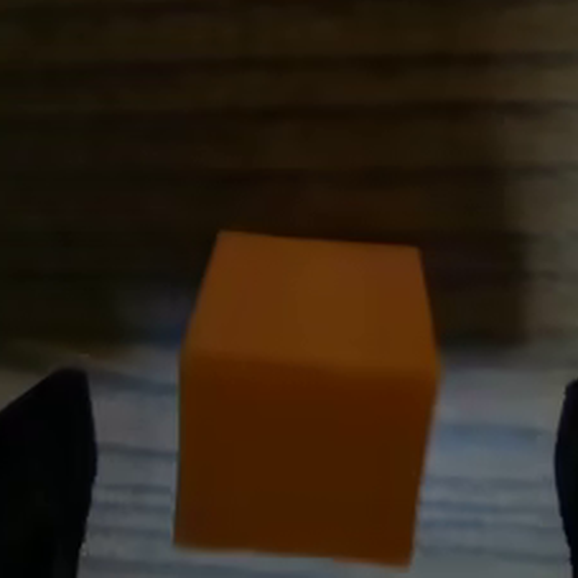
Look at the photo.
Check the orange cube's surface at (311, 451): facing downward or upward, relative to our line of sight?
Downward

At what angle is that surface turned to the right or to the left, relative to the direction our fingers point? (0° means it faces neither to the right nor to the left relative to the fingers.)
3° to the right

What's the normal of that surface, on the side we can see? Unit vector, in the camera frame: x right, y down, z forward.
x=-0.04, y=0.44, z=-0.90

